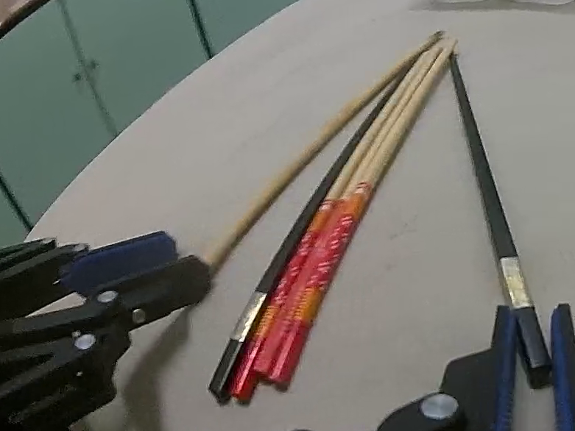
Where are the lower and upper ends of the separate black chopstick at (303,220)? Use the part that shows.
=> (212,398) and (419,53)
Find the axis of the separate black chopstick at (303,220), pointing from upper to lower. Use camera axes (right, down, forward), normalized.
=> x=-0.45, y=0.67, z=-0.58
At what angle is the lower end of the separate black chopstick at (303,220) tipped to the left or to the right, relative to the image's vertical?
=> Left by 31 degrees
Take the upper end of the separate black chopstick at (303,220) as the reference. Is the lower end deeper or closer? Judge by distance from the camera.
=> Closer
